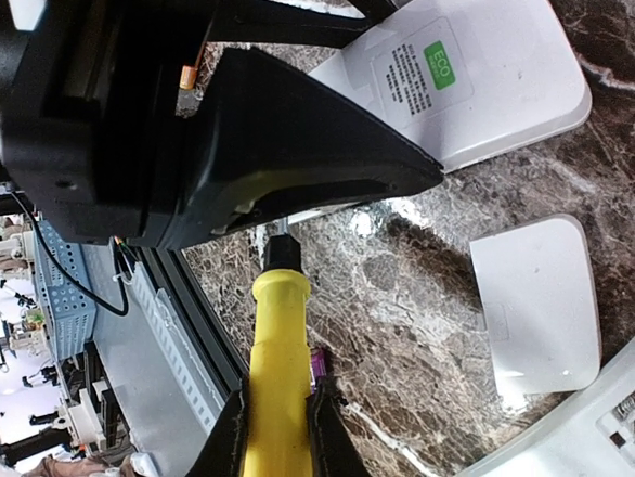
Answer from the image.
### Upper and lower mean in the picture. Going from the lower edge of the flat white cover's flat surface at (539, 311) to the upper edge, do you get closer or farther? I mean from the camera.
closer

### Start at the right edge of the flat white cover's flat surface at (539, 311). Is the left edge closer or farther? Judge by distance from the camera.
farther

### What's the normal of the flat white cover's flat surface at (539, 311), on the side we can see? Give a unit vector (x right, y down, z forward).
x=-0.67, y=0.14, z=-0.73

